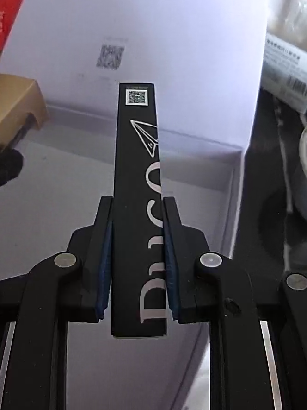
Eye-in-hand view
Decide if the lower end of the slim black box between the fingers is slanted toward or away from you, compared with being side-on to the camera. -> Toward
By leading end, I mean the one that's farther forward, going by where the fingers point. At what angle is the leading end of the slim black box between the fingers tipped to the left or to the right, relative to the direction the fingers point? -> Left by 1 degree
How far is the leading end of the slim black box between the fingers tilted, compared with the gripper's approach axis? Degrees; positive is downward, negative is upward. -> -34
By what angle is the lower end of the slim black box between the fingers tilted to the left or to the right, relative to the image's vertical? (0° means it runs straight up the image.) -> Right by 1 degree
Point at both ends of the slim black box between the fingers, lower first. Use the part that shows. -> x=139, y=337 and x=134, y=83
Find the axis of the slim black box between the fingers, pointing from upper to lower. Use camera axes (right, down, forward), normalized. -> [0.05, 0.90, -0.44]
